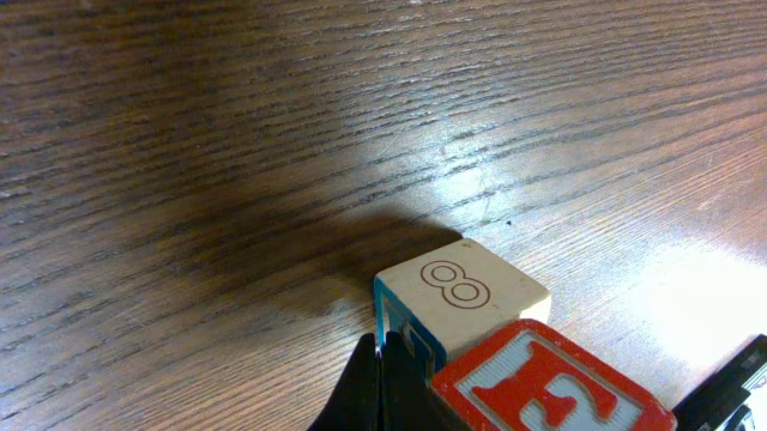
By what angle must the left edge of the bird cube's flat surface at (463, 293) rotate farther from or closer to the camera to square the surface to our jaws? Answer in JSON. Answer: {"turn": "closer", "degrees": 2}
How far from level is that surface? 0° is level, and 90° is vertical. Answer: 86 degrees.
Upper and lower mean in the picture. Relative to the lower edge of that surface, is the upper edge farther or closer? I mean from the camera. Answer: Farther.
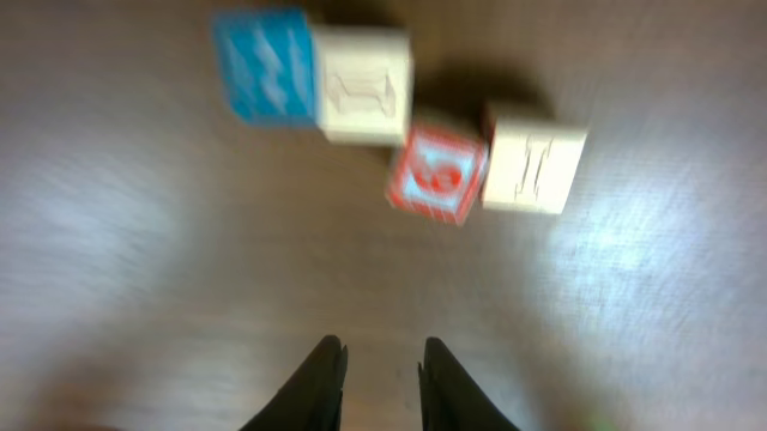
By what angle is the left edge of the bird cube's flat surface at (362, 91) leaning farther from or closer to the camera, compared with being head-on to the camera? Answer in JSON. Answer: {"direction": "farther", "degrees": 6}
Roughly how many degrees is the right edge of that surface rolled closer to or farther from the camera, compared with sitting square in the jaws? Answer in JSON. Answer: {"direction": "closer", "degrees": 4}
